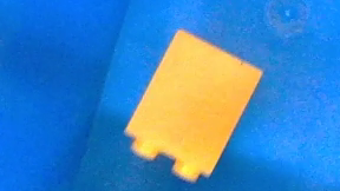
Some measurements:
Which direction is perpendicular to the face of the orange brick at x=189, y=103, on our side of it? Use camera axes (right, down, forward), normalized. x=-0.12, y=-0.04, z=-0.99
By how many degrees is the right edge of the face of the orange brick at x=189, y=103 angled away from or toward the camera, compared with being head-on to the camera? toward the camera by 4 degrees
